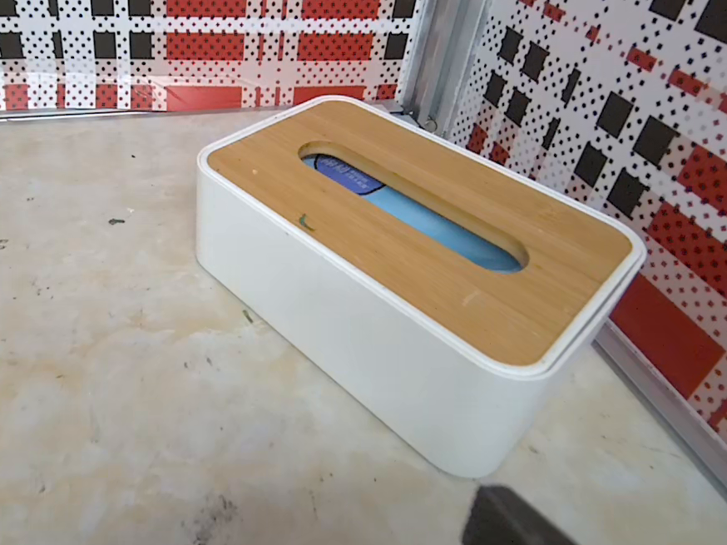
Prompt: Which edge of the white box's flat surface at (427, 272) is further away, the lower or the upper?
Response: The upper edge

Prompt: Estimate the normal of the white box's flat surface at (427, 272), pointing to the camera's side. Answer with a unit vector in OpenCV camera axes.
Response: [0.19, -0.75, -0.63]

